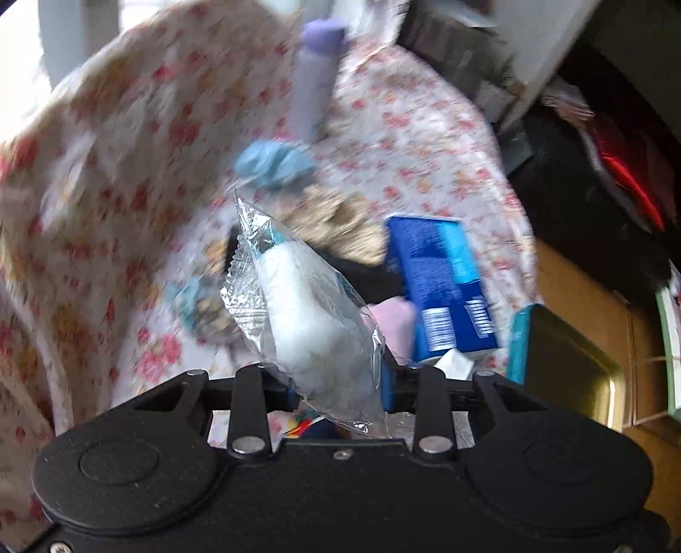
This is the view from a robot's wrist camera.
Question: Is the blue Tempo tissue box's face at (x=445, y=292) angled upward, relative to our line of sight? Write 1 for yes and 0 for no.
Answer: 1

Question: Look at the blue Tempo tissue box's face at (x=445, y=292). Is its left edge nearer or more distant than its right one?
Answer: Nearer.

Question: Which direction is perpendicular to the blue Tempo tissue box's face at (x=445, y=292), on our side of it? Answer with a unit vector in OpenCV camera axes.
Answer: (0.22, -0.47, -0.85)

